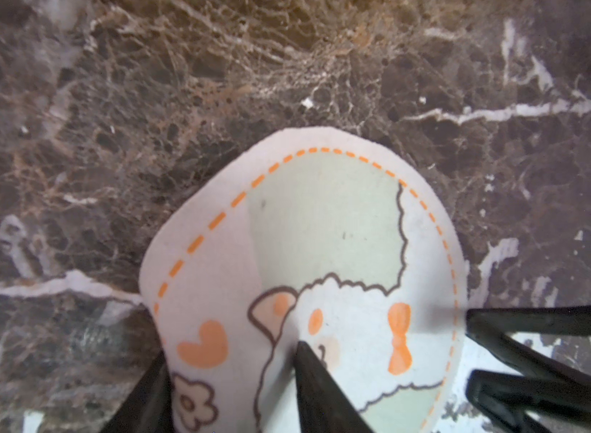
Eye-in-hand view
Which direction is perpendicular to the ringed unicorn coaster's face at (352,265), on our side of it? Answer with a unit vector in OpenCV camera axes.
x=0.51, y=0.11, z=-0.85
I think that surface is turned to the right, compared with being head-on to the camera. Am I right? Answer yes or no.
Yes
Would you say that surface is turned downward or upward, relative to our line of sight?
Downward
